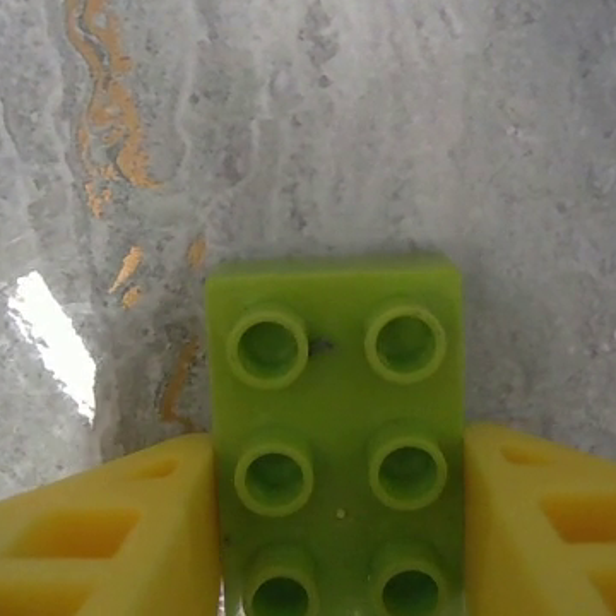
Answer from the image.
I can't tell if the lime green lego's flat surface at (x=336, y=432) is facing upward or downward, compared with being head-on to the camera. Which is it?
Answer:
down
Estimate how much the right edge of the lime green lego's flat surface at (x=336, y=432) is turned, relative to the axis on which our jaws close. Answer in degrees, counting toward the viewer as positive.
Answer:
-2
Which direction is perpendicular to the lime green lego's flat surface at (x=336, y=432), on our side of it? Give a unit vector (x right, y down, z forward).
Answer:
x=-0.01, y=0.26, z=-0.96
